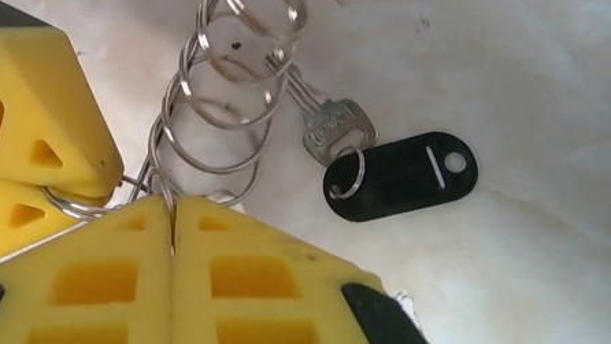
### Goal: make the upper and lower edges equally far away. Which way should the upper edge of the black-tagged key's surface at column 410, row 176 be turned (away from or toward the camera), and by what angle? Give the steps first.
Normal (right, down, forward): x=-0.22, y=-0.11, z=-0.97
Result: Turn it 6 degrees toward the camera.

